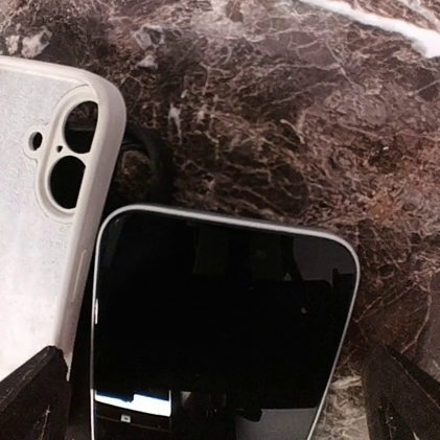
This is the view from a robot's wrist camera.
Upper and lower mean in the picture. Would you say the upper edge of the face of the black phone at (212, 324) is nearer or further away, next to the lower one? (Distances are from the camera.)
Nearer.

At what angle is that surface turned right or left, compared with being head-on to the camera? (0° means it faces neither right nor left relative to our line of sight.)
4 degrees left.

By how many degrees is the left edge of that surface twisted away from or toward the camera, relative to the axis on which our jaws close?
3 degrees away.

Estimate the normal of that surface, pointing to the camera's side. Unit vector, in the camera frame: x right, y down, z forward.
x=-0.04, y=0.14, z=-0.99

